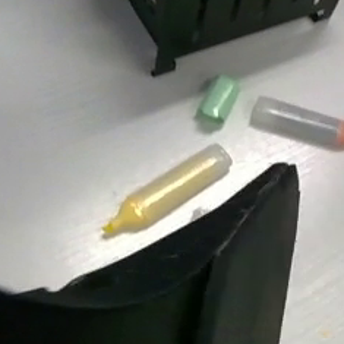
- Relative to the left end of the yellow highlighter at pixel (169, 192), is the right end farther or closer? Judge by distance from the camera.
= Farther
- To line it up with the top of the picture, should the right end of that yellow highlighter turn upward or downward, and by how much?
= Turn it 33 deg down
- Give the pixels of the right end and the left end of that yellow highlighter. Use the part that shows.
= (228, 153) and (105, 234)
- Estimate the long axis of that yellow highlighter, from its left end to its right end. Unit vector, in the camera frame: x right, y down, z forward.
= x=0.79, y=-0.52, z=0.32
